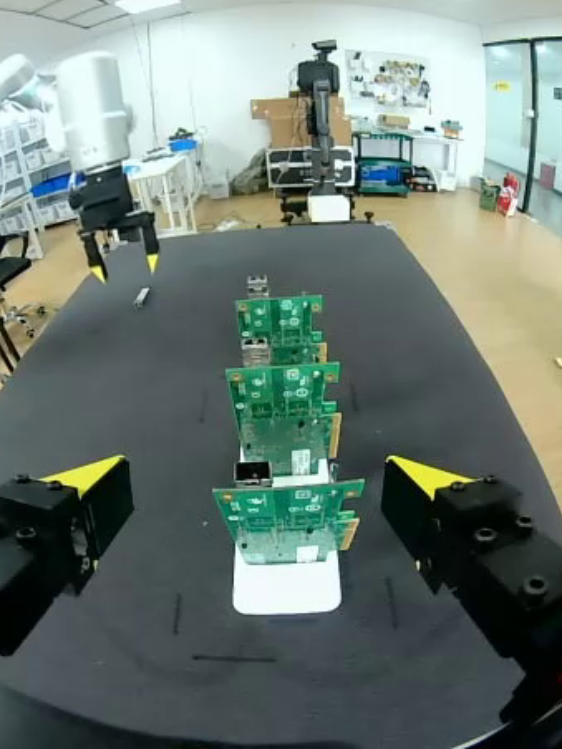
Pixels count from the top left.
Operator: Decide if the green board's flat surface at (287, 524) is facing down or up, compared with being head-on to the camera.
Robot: down
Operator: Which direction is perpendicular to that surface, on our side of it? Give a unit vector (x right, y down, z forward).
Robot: [0.03, 0.67, -0.74]
